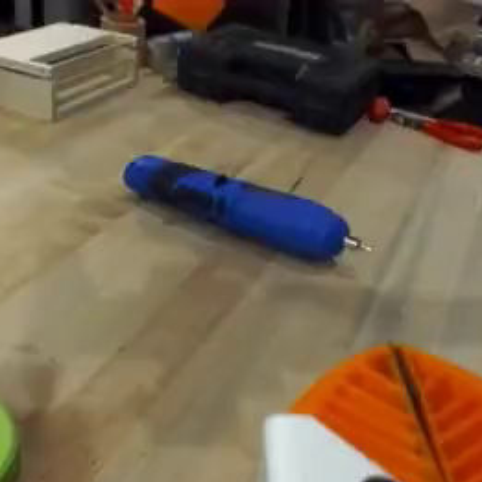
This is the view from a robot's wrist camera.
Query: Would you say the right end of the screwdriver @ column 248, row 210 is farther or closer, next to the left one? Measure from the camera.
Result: Closer.
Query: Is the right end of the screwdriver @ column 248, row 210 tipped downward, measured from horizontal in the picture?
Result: Yes.
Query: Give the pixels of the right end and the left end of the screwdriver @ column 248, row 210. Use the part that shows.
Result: column 369, row 252 and column 125, row 167
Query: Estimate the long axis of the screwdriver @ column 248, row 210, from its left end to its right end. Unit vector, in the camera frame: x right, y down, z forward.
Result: (0.88, 0.32, -0.35)
